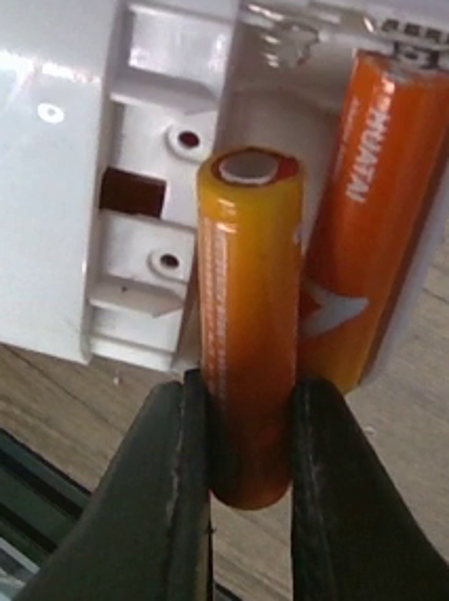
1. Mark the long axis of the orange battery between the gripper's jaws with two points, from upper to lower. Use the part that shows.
(248, 148) and (251, 507)
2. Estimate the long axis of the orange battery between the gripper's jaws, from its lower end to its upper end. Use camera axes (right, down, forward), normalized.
(-0.02, -0.80, -0.60)
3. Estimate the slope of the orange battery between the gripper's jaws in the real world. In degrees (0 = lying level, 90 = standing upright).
13°.
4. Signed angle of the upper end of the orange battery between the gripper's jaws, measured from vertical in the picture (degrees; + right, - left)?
0
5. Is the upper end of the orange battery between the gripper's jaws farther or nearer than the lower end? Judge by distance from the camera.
Nearer.
